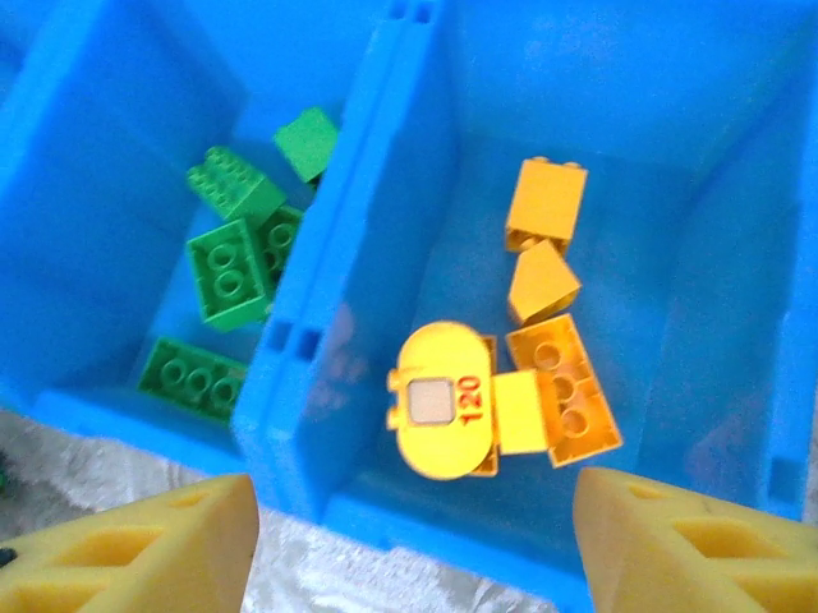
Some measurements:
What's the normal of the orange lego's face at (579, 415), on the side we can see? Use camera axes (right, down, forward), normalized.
(-0.19, -0.28, -0.94)
